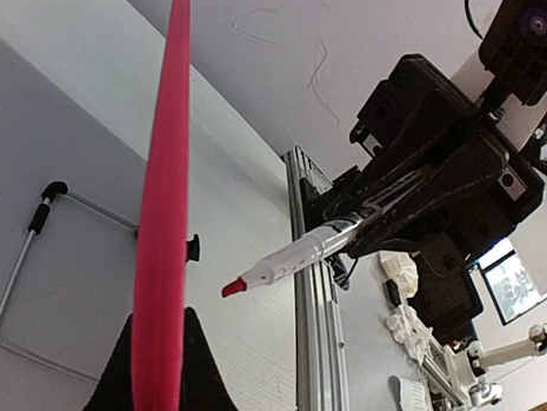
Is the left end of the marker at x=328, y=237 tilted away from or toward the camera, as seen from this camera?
Toward
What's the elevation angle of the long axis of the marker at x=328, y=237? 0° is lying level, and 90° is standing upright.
32 degrees
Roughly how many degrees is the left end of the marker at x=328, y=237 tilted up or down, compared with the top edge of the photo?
Down by 32 degrees
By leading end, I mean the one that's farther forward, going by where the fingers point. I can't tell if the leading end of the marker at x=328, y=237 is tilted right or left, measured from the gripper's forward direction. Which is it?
Right
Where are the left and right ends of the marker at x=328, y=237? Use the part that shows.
x=222, y=296 and x=428, y=169
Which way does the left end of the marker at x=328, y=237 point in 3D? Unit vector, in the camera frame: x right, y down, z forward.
(-0.74, 0.34, -0.58)
